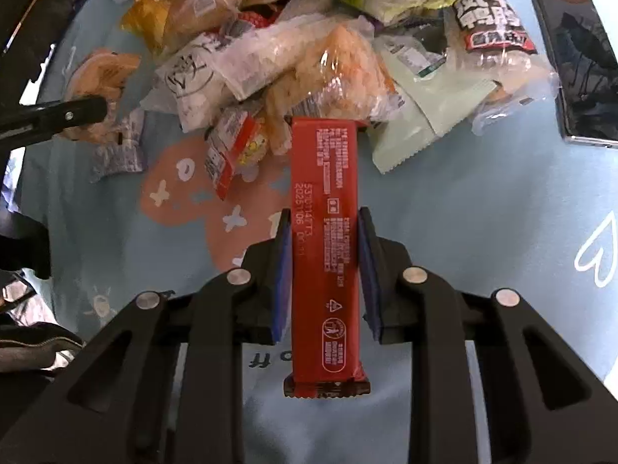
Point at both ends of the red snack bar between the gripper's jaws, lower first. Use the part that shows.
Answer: <324, 399> and <324, 117>
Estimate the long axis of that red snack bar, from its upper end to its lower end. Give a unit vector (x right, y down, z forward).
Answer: [-0.01, 1.00, 0.00]
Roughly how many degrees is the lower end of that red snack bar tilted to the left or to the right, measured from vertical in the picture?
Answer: 0 degrees
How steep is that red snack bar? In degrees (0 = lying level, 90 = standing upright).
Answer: 3 degrees
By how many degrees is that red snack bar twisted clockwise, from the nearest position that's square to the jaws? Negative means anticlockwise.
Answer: 0
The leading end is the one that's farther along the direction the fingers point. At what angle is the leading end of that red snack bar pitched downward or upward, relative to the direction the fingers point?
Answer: upward by 58 degrees
